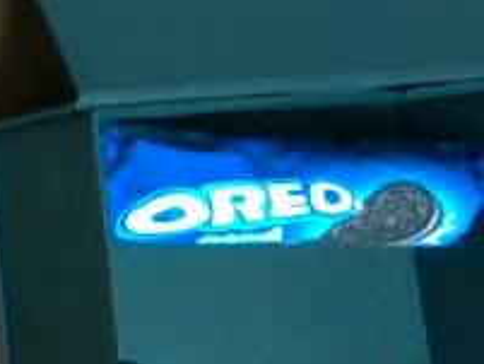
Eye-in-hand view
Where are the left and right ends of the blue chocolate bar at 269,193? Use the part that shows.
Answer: 103,184 and 482,205
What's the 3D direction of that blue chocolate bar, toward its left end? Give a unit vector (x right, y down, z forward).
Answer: (-0.80, -0.03, -0.60)
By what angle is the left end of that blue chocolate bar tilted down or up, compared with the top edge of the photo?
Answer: up by 3°
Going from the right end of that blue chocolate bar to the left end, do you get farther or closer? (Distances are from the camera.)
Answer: closer
